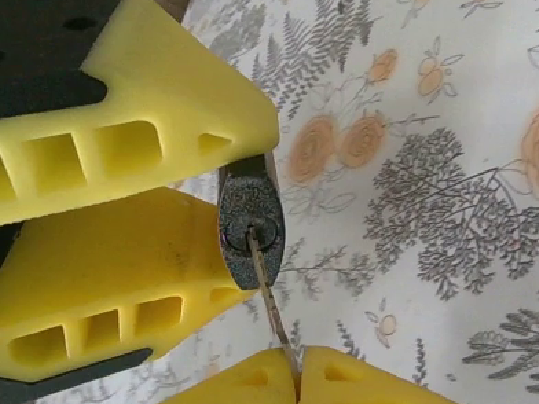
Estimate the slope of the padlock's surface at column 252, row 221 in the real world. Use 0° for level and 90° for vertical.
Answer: 86 deg
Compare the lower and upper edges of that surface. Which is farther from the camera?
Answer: lower
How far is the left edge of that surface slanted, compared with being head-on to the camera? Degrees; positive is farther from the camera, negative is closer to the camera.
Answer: -7
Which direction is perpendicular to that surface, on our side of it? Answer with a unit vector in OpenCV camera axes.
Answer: [0.12, 0.60, -0.79]
